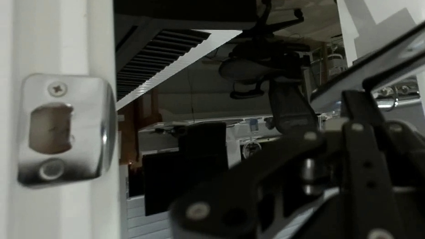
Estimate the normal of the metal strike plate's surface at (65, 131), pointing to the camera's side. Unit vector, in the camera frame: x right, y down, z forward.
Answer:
[0.46, -0.11, -0.88]
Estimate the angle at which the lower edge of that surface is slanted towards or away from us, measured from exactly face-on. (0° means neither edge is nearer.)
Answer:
5 deg towards
